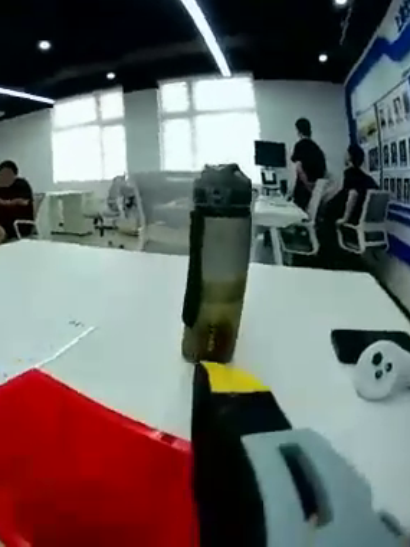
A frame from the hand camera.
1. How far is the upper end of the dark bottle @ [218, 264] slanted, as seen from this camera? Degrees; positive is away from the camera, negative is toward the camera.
-17
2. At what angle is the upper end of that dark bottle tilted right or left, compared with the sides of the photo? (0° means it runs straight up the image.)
6° right
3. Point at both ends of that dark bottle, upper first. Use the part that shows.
[222, 164] and [202, 363]
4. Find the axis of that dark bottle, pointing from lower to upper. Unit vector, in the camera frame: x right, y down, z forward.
x=0.08, y=-0.95, z=-0.30
